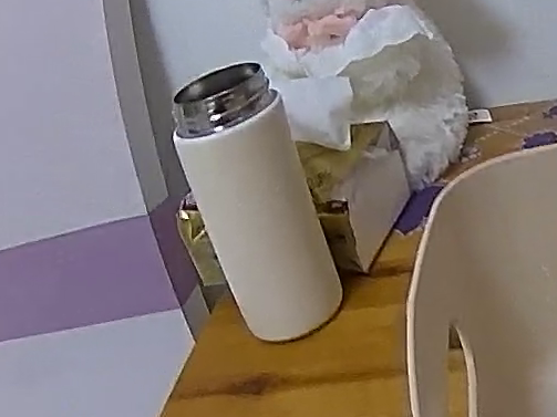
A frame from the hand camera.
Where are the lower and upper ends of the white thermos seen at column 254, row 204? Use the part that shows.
column 303, row 336 and column 213, row 70

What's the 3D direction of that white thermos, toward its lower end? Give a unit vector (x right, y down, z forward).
[0.31, 0.86, 0.41]

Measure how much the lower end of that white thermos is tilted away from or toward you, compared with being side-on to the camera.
24 deg away from me

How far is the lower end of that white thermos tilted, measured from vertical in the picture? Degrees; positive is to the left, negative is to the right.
-19

